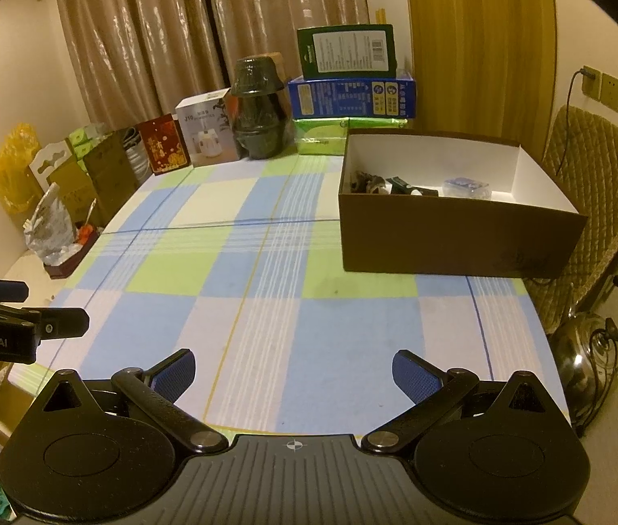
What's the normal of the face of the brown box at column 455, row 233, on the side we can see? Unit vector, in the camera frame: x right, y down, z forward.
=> x=-0.16, y=0.68, z=-0.71
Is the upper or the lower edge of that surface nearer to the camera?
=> the upper edge
